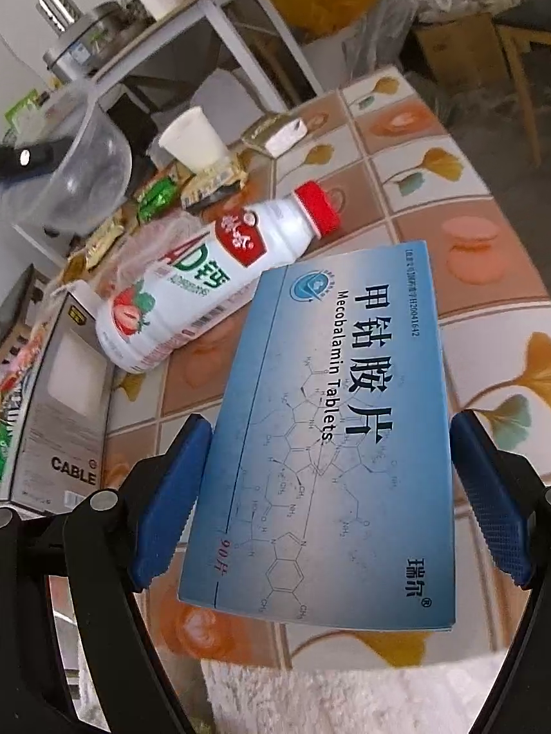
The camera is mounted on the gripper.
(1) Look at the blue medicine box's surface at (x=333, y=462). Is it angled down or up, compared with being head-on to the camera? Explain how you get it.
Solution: Normal (right, down, forward): (-0.35, -0.58, -0.73)
Result: up
